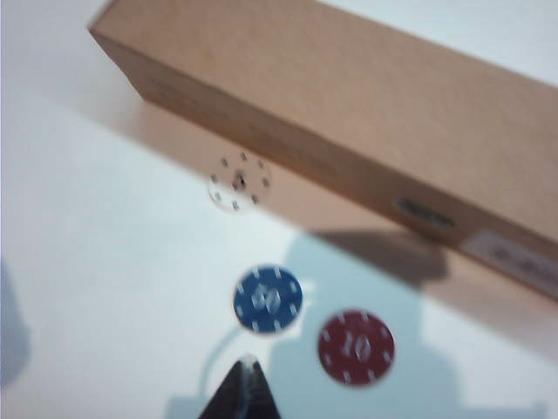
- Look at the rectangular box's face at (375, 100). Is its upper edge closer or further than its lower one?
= Further.
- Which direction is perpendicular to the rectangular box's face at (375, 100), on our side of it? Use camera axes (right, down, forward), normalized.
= x=-0.15, y=-0.27, z=-0.95
